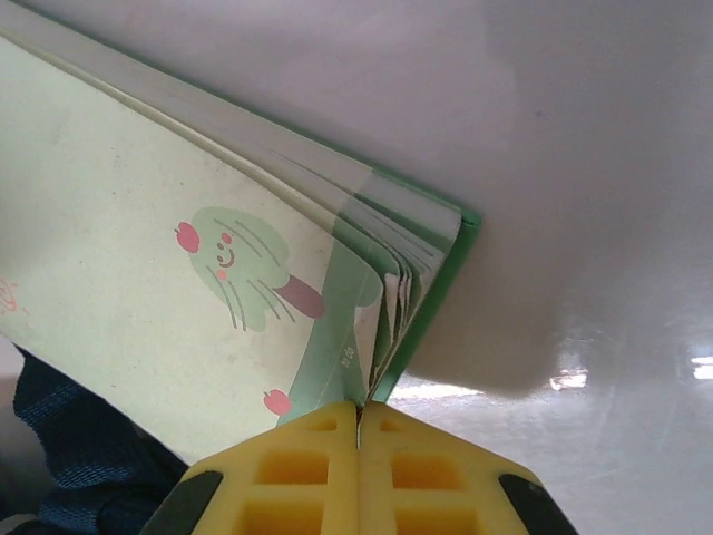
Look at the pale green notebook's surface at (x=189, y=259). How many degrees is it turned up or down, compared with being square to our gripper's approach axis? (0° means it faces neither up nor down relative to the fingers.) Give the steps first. Normal (right, down, forward): x=-0.35, y=0.42, z=-0.84
Fingers: x=0.01, y=-0.45, z=0.89
Result: 0 degrees
